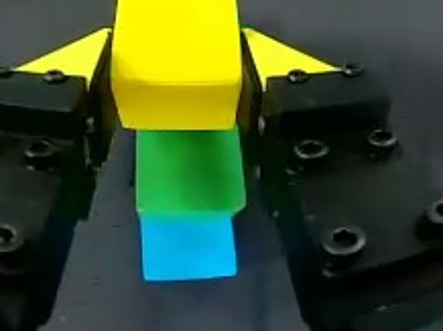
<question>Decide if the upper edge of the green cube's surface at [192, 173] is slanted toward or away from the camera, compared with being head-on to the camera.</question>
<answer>Away.</answer>
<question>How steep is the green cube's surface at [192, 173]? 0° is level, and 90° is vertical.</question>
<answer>2°.</answer>
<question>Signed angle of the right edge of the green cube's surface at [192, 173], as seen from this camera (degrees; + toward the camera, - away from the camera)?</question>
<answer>-1</answer>
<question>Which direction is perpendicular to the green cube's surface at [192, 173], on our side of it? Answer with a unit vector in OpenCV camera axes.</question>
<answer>x=0.08, y=-0.20, z=-0.98</answer>
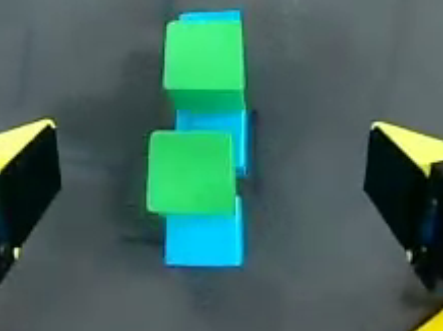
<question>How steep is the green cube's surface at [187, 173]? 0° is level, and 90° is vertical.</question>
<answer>4°.</answer>
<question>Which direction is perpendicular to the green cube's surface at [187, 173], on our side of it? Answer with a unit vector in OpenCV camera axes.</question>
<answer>x=-0.06, y=-0.23, z=-0.97</answer>
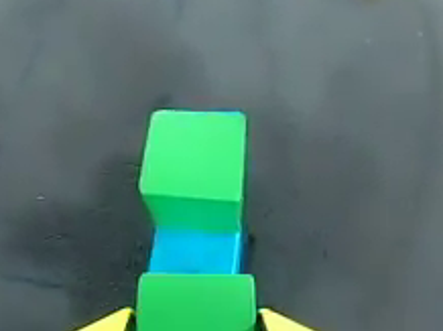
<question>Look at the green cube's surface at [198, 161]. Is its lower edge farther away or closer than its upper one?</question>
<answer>Closer.</answer>
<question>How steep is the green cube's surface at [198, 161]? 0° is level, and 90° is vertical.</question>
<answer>2°.</answer>
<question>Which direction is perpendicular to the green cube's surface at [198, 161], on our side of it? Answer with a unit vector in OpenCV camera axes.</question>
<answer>x=-0.03, y=-0.50, z=-0.87</answer>
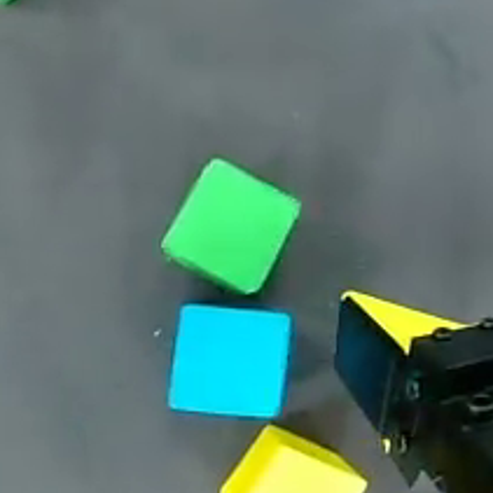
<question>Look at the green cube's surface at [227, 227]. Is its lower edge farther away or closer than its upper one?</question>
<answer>Closer.</answer>
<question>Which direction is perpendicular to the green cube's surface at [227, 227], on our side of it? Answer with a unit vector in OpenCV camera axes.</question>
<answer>x=0.09, y=-0.14, z=-0.99</answer>
